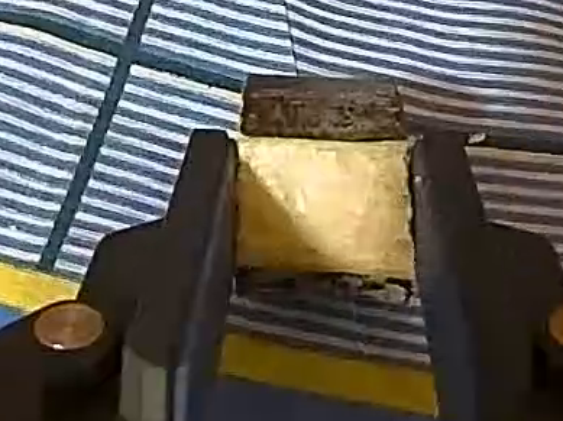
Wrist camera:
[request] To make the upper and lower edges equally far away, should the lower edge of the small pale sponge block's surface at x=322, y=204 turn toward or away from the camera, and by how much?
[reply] Turn it toward the camera by 15 degrees.
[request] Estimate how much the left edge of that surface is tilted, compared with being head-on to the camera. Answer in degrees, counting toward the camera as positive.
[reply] 0
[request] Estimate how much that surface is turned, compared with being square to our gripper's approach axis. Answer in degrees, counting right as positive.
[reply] 0
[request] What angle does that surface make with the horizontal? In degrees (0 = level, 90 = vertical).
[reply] 39 degrees.
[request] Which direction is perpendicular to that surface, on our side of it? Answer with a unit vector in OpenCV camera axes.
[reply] x=-0.05, y=0.27, z=-0.96
